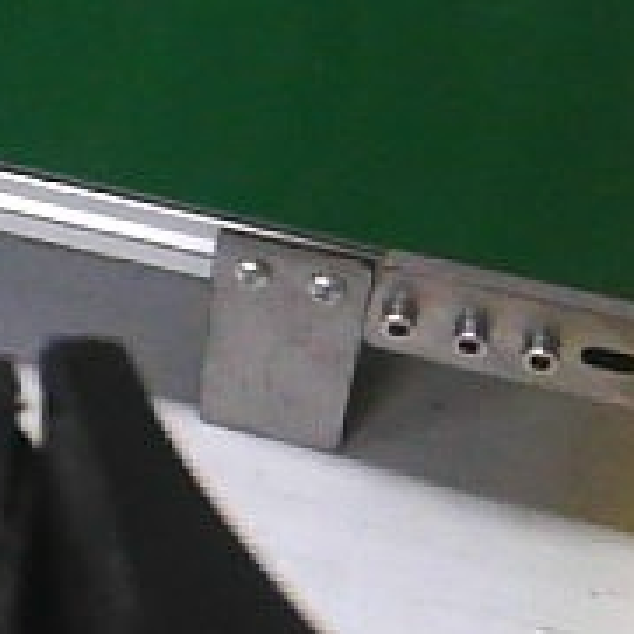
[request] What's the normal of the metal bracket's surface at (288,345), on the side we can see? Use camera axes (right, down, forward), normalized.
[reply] [-0.17, 0.78, -0.60]
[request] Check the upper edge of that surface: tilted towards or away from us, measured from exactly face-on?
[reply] towards
